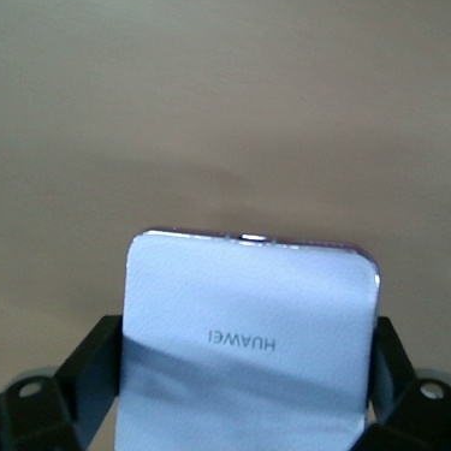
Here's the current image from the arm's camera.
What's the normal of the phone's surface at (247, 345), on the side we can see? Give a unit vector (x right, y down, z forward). [-0.20, 0.15, -0.97]
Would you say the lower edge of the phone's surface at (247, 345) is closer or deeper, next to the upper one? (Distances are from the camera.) Deeper
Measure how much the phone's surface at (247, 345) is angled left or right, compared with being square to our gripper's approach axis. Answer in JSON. {"direction": "left", "degrees": 5}
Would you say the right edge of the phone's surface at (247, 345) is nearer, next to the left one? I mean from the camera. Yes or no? Yes
